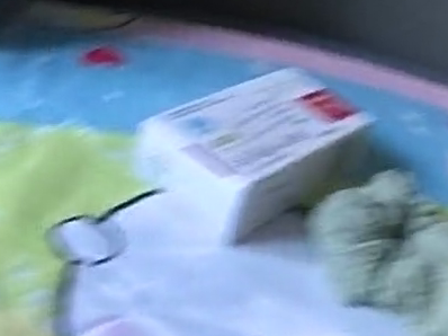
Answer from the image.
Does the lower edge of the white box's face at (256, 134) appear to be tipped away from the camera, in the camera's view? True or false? false
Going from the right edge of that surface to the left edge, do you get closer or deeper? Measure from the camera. closer
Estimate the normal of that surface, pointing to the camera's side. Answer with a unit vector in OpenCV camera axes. x=0.26, y=-0.79, z=-0.56
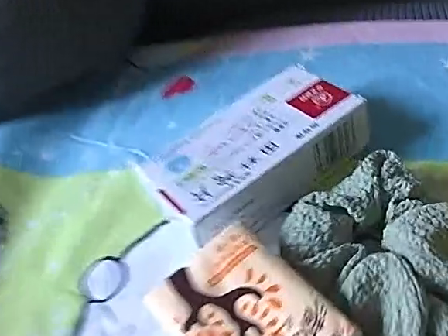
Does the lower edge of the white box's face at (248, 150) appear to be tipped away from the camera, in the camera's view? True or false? false
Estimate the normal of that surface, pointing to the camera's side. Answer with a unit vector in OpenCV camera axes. x=-0.25, y=-0.69, z=-0.68
